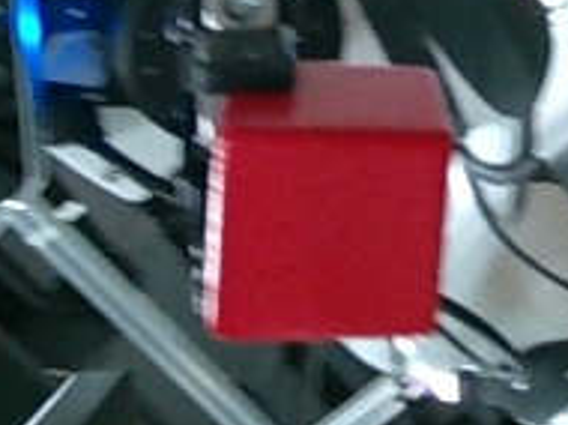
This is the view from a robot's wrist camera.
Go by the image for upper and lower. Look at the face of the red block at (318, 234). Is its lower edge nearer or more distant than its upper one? more distant
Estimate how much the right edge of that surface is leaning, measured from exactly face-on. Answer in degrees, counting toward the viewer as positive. -3
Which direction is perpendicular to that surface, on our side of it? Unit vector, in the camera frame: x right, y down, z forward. x=0.02, y=0.37, z=-0.93
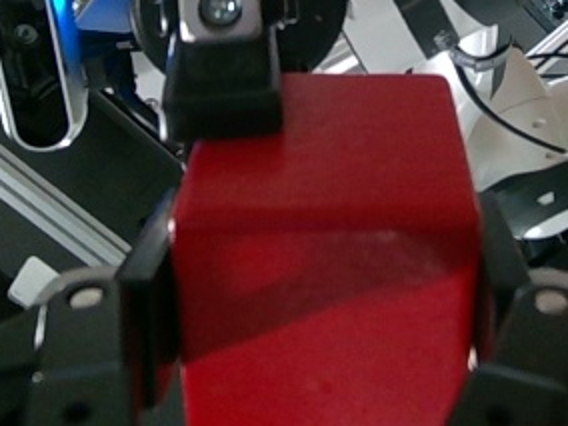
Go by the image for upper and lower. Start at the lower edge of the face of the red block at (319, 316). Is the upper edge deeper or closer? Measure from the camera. closer
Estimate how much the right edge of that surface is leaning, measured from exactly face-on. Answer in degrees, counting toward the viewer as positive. 3
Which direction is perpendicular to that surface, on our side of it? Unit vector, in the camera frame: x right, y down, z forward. x=-0.08, y=0.57, z=-0.82
